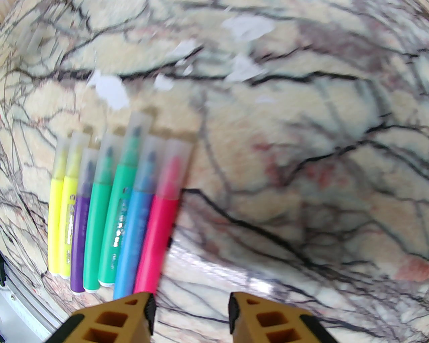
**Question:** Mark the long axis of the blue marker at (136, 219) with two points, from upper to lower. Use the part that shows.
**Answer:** (156, 136) and (122, 300)

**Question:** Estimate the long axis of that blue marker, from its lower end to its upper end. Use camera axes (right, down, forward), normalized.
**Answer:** x=0.26, y=-0.97, z=-0.02

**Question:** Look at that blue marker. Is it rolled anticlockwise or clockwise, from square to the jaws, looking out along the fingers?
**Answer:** Clockwise

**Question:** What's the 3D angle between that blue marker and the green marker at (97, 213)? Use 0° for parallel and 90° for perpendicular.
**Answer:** 2 degrees

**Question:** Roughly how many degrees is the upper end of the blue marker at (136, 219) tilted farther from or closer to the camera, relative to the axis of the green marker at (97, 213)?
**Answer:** 2 degrees closer

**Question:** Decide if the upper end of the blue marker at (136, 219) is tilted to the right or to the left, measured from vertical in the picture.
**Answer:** Right

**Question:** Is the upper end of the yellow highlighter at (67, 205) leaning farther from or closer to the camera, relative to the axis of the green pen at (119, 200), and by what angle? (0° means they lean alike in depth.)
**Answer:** 1 degree closer

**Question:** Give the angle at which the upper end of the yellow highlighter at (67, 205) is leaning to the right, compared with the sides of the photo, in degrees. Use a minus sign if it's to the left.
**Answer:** 6

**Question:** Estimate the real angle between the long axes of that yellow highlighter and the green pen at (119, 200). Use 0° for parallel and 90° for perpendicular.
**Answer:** 2 degrees

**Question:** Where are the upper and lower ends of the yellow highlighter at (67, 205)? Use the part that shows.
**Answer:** (80, 132) and (65, 278)

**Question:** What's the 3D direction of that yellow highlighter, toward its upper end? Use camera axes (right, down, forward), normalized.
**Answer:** x=0.23, y=-0.97, z=-0.02

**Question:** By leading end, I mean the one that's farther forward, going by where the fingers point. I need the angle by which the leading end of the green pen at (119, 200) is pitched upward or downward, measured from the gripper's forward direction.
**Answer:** 64 degrees up

